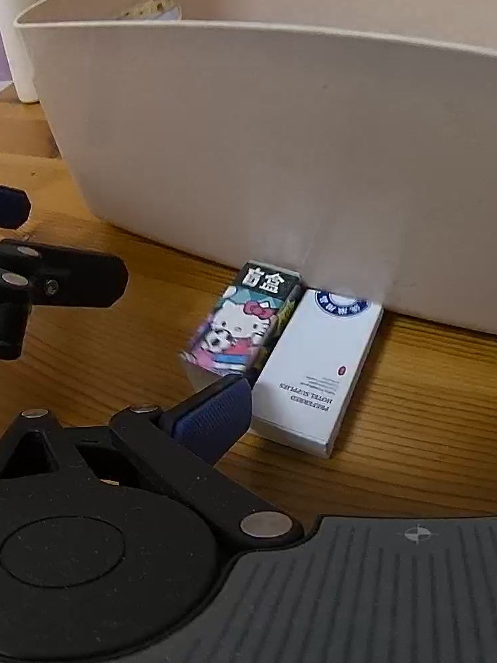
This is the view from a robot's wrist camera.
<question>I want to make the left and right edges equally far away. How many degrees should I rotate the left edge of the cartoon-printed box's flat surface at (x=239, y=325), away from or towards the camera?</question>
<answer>turn it towards the camera by 8 degrees</answer>
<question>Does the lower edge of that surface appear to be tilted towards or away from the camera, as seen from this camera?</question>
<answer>towards the camera</answer>
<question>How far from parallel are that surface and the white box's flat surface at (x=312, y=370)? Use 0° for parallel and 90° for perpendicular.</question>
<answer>4 degrees</answer>
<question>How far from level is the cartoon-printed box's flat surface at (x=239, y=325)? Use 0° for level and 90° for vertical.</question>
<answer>6 degrees</answer>
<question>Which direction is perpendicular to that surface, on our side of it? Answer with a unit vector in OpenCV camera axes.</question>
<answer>[-0.10, -0.57, -0.82]</answer>
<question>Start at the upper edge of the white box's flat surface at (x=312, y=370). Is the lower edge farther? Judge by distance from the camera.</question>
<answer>no</answer>
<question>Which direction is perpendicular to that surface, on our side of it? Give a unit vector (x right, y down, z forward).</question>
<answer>[-0.16, -0.60, -0.78]</answer>
